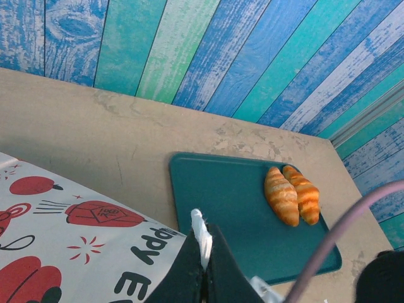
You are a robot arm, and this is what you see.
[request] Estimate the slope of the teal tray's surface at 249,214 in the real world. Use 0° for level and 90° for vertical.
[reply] 1 degree
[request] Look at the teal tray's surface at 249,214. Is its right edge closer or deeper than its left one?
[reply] Deeper
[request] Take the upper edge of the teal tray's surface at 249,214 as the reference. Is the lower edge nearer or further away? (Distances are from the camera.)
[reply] Nearer
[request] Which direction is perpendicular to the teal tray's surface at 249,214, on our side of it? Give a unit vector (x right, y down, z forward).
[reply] (0.43, -0.58, -0.69)
